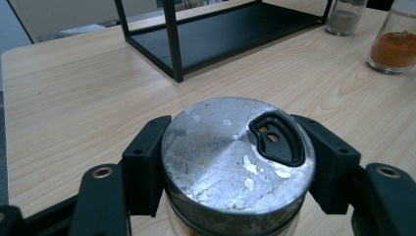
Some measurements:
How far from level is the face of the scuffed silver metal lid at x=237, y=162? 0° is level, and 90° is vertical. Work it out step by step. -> Normal (right, down, forward): (-0.02, -0.74, -0.67)
Up: (0.00, -0.75, -0.66)
Result: 1 degree.
